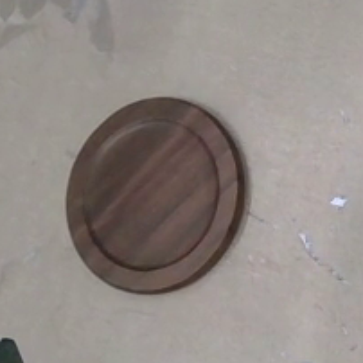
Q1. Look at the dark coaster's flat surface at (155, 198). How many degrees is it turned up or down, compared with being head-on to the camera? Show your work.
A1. Normal (right, down, forward): [-0.45, -0.20, -0.87]
Result: 12 degrees up

